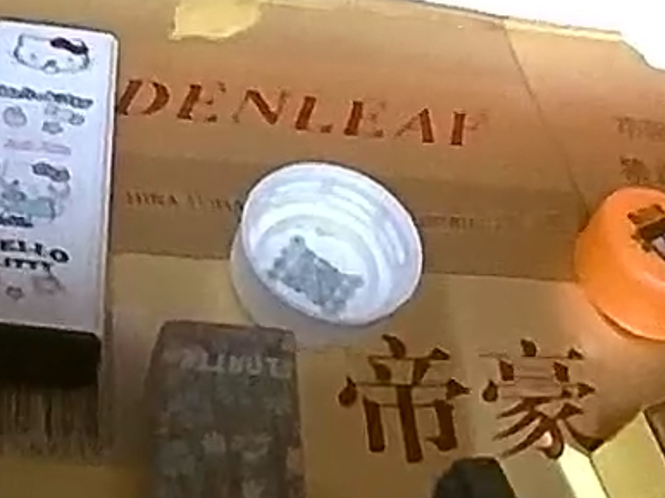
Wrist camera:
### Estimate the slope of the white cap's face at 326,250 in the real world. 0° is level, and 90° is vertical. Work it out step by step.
Normal (right, down, forward): x=0.28, y=-0.47, z=-0.84
Up: x=0.29, y=-0.62, z=-0.73
Result: 11°

